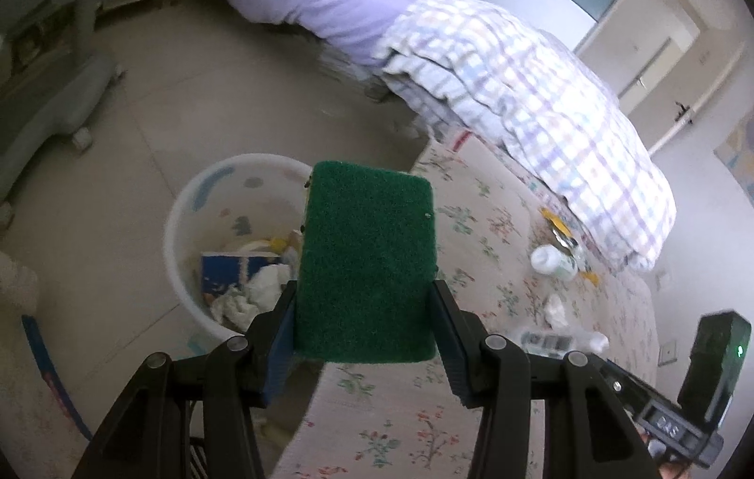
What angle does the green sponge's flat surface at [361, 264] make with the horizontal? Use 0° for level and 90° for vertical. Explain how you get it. Normal (right, down, forward): (0.20, -0.24, -0.95)
Up: (0.40, -0.42, -0.82)
Result: 17 degrees
